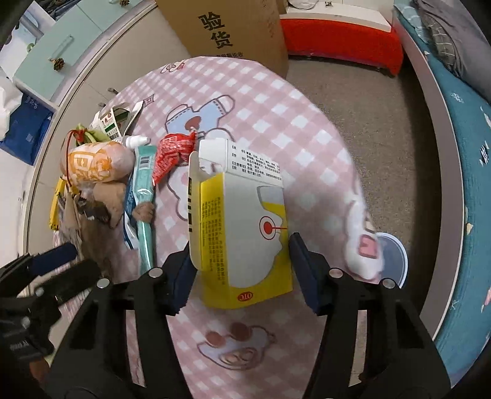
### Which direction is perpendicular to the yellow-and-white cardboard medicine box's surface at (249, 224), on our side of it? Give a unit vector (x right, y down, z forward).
x=0.61, y=-0.24, z=-0.76

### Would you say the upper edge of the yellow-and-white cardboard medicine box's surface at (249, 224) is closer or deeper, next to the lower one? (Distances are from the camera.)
Deeper.

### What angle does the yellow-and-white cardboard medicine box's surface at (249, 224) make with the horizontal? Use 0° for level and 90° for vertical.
55 degrees.

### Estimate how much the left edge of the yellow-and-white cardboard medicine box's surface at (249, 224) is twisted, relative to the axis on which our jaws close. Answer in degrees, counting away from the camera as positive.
-38

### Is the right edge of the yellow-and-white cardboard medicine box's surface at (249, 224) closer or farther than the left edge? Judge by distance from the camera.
Farther.

